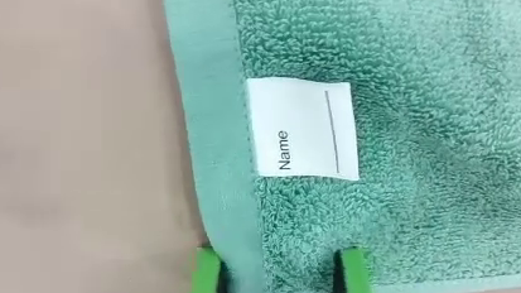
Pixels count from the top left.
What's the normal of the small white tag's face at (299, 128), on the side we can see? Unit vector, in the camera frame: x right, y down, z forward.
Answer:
[-0.02, 0.35, -0.94]
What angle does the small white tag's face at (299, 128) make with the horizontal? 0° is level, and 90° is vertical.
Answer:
1 degree
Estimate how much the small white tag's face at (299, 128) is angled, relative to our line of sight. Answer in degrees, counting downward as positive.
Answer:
18
